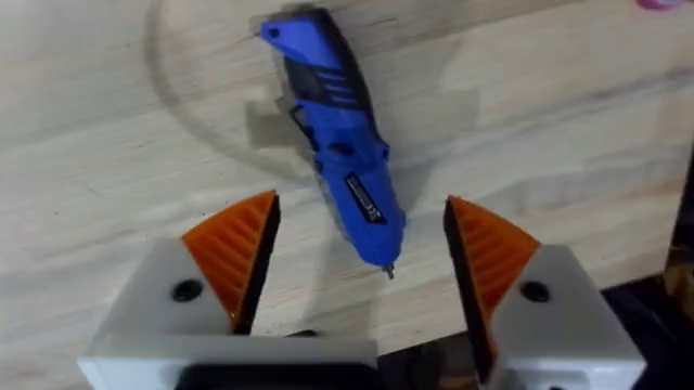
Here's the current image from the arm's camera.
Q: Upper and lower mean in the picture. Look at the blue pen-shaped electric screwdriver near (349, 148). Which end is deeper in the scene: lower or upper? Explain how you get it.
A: Ends: lower (390, 278); upper (304, 8)
Axis, upper to lower (right, down, forward): [0.29, 0.86, 0.43]
Result: the lower end
